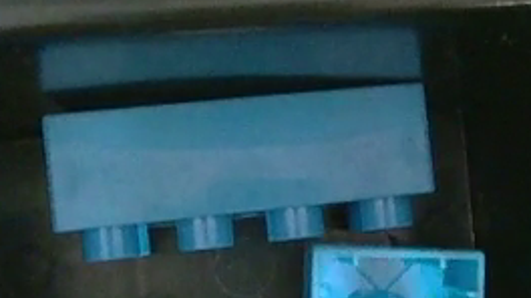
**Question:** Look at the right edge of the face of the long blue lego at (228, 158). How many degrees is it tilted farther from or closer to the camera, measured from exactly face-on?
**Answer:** 0°

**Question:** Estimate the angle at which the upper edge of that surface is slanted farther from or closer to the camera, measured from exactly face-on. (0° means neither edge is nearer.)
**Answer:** 3° farther

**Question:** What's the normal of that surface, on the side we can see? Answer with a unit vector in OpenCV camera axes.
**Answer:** [0.04, -0.06, -1.00]

